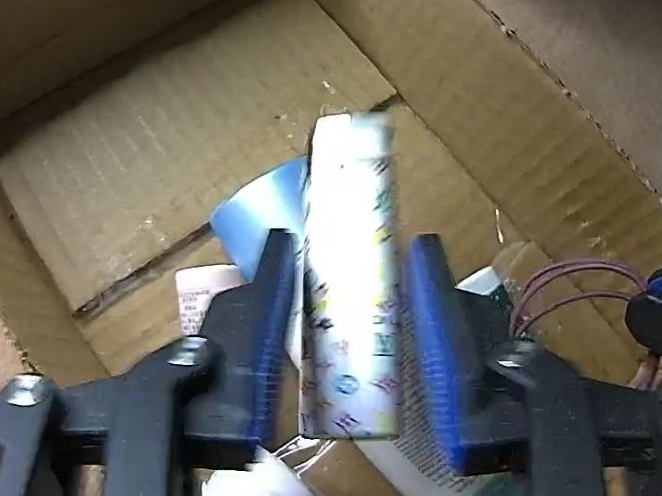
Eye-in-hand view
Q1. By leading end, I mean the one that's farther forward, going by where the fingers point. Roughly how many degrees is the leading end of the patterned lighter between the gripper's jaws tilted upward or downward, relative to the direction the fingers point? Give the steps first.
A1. Ends: upper [350, 112]; lower [354, 439]
Axis, lower to upper (right, down, forward): x=0.00, y=-0.98, z=0.20
Fingers: x=0.03, y=-0.51, z=0.86
Result: 48° up

